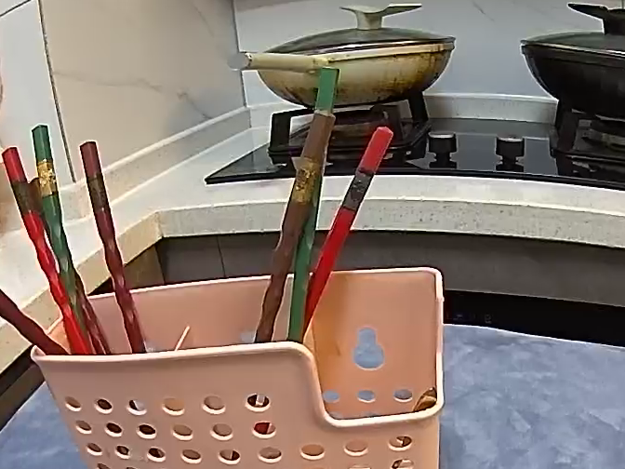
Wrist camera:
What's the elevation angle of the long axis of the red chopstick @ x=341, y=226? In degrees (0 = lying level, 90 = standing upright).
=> 59 degrees.
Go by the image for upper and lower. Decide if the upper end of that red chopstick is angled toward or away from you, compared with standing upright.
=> Away.
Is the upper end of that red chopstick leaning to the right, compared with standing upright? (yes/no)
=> Yes.
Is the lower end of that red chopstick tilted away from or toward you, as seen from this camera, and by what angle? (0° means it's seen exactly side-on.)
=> Away by 5 degrees.
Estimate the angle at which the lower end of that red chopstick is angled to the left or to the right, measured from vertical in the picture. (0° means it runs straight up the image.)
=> Left by 23 degrees.
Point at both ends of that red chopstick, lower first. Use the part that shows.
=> x=300, y=328 and x=386, y=126
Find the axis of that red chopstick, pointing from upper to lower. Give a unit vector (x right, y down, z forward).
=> [-0.36, 0.92, 0.12]
